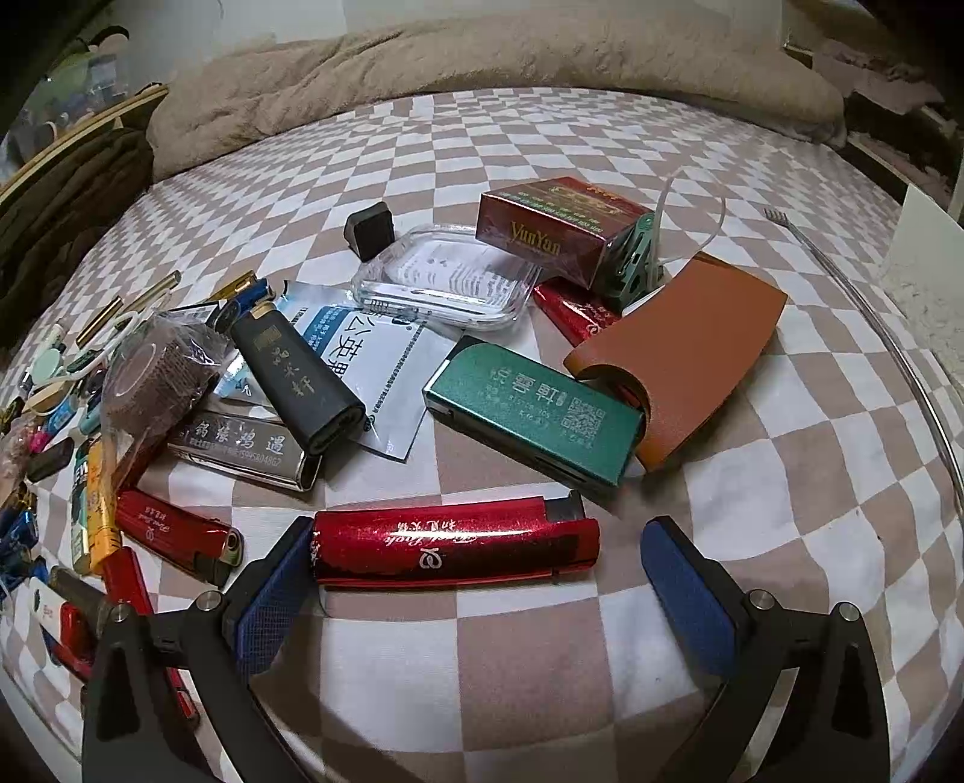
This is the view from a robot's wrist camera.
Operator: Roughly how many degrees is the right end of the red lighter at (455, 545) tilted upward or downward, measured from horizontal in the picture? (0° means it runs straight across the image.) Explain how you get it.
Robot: Ends: right (597, 524); left (311, 553)
Result: 6° up
